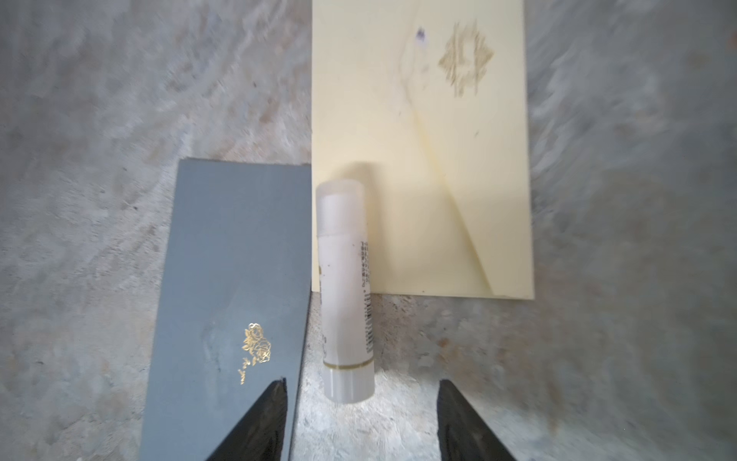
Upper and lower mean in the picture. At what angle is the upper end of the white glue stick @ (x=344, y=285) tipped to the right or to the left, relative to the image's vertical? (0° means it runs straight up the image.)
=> Left by 3°
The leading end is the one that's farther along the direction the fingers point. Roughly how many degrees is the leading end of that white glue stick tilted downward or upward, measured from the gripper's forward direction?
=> Up by 63°
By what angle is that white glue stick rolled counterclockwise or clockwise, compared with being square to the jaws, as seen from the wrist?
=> CCW by 4°
